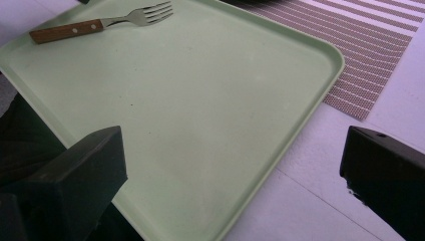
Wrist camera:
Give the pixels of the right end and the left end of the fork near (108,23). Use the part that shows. (172,10) and (31,38)
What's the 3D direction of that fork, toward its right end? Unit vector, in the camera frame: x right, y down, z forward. (0.95, -0.27, 0.16)
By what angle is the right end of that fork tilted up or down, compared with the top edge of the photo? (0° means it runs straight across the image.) Up by 11 degrees.
